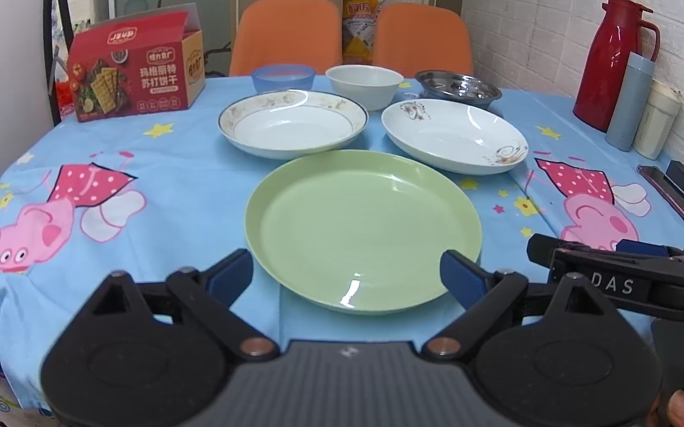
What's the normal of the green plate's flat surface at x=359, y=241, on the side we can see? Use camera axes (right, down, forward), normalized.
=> (0.04, -0.75, -0.66)
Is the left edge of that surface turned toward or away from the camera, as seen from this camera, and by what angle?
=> 6° toward the camera
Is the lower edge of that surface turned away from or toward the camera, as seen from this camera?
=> Toward the camera
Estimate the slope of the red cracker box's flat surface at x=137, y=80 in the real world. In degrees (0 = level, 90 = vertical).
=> 88°
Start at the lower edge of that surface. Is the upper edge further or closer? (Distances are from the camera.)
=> Closer
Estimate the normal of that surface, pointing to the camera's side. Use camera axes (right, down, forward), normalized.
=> (0.17, 0.62, -0.76)
